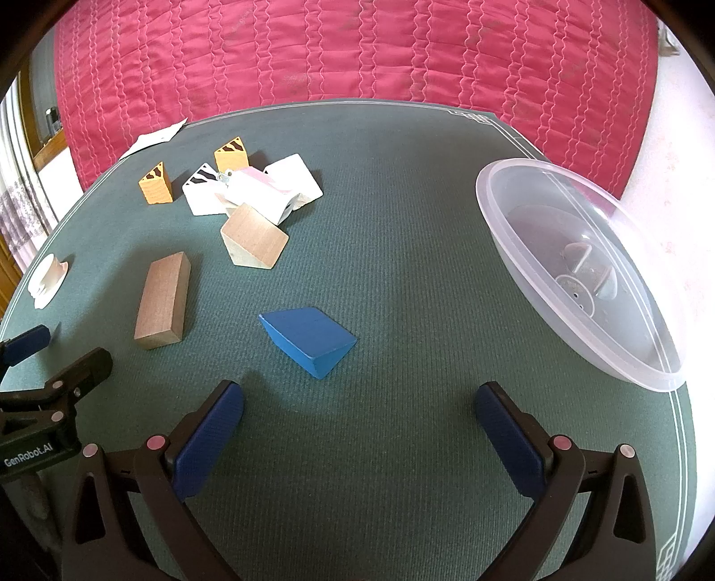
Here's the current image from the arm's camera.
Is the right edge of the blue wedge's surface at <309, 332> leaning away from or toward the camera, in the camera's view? away from the camera
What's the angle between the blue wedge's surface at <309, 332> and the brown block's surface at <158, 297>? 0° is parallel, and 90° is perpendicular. 28 deg
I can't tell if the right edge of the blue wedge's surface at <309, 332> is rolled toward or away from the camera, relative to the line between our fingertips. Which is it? away from the camera
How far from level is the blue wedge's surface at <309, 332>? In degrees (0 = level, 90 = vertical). 27 deg
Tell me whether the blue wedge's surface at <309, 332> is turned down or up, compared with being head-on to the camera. up
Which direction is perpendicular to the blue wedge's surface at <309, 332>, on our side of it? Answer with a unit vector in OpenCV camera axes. (0.26, -0.85, -0.46)
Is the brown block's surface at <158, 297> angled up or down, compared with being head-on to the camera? up
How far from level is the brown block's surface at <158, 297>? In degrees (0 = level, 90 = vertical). 1 deg
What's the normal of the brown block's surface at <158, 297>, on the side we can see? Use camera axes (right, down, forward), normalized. (0.01, -0.61, -0.79)
